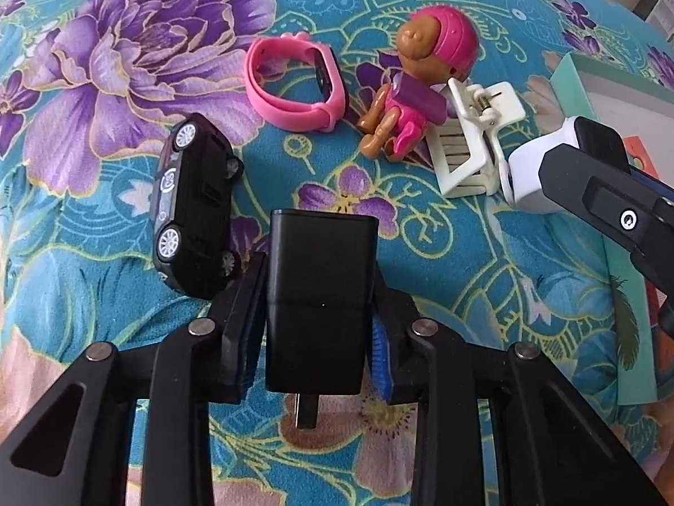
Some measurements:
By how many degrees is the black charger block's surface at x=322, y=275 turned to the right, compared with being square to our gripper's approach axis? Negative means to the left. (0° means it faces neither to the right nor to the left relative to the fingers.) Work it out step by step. Normal (right, down, forward): (0.16, 0.03, -0.99)
Fingers: (-0.09, -0.48, 0.87)
Result: 4
